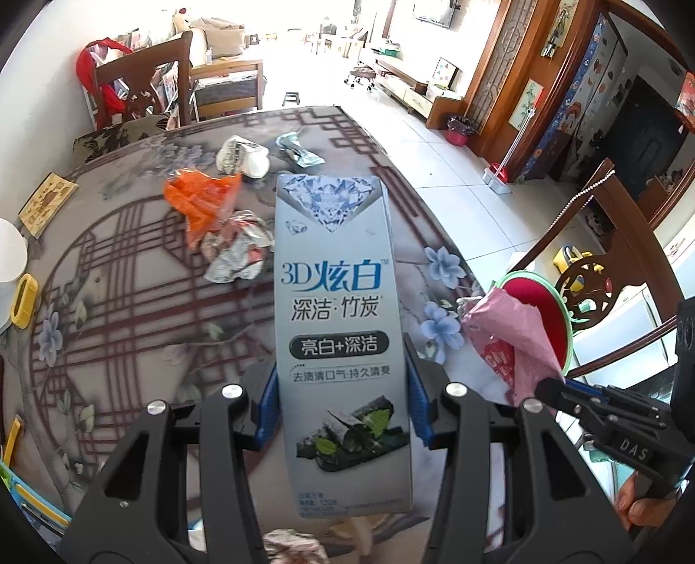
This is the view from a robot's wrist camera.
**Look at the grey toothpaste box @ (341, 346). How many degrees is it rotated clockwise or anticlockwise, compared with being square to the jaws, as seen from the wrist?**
2° anticlockwise

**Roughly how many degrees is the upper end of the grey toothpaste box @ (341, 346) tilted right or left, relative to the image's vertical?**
2° left

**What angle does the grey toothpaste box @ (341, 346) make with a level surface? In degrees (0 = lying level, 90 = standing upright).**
15°

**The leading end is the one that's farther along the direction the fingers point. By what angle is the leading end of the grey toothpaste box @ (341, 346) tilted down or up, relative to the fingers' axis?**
57° up

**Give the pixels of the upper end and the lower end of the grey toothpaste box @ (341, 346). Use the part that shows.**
(337, 171) and (347, 517)

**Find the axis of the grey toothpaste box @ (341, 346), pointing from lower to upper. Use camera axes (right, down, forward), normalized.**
[-0.03, -0.96, 0.27]

